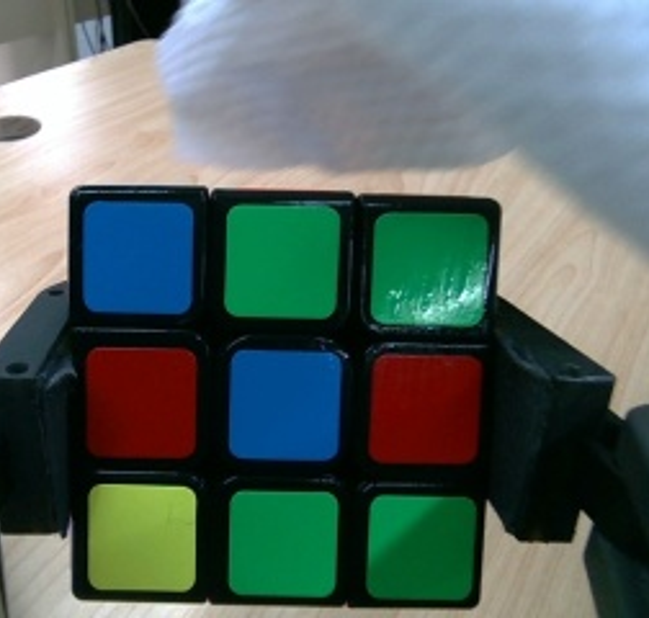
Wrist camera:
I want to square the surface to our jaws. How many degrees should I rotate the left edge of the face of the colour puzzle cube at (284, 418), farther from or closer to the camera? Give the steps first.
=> Normal (right, down, forward): x=0.15, y=0.02, z=-0.99
Line between the fingertips: x=0.98, y=0.00, z=0.21
Result: Turn it closer to the camera by 4°.
